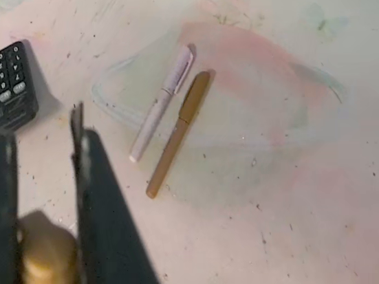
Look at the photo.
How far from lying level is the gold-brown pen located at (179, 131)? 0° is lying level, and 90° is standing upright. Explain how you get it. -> Ends: lower (149, 197); upper (207, 69)
Axis, upper to lower (right, down, forward): (-0.47, 0.85, -0.25)
Up: (-0.20, -0.38, -0.90)
Result: 0 degrees
